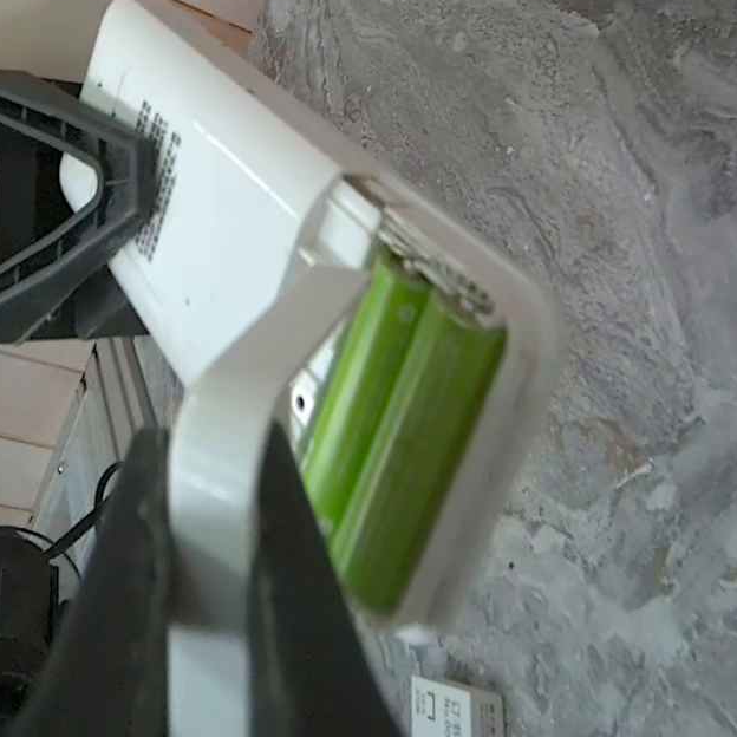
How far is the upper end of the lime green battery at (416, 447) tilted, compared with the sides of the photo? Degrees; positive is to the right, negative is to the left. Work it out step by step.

Ends: upper (467, 307); lower (359, 602)
Result: 20

